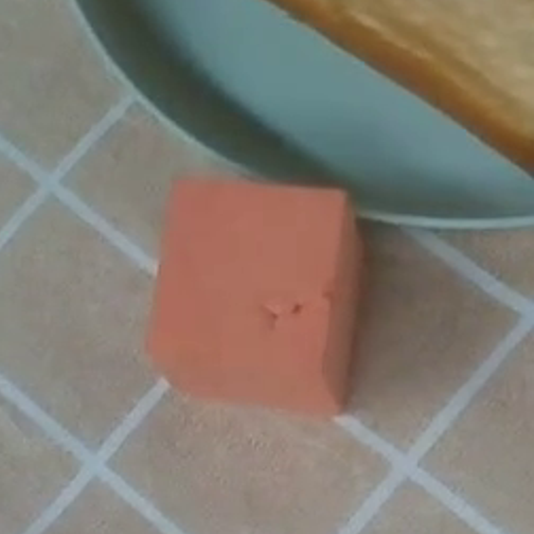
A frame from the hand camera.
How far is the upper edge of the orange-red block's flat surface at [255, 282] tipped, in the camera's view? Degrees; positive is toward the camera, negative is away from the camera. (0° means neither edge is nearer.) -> -17
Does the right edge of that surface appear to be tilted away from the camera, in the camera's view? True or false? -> false
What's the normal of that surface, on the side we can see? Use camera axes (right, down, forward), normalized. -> [-0.14, -0.30, -0.94]
